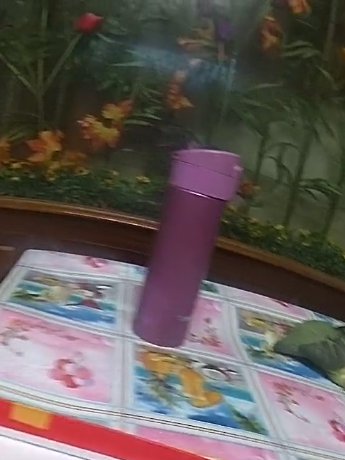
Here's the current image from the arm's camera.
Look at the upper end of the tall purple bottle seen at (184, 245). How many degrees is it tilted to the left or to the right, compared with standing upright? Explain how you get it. Ends: upper (211, 147); lower (155, 344)
Axis, lower to upper (right, down, forward): [0.26, -0.95, -0.17]
Up: [0.30, -0.94, -0.15]
Result: left by 2°
